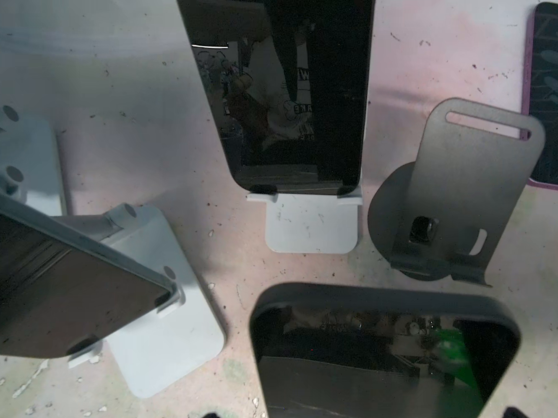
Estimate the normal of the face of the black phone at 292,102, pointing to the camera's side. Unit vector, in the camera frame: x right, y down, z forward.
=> (-0.10, 0.66, -0.74)
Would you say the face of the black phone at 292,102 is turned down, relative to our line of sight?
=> yes
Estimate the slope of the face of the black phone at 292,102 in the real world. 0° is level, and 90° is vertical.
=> 58°
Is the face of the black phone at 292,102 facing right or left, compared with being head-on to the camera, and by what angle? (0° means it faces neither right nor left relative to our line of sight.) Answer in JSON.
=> {"direction": "left", "degrees": 5}
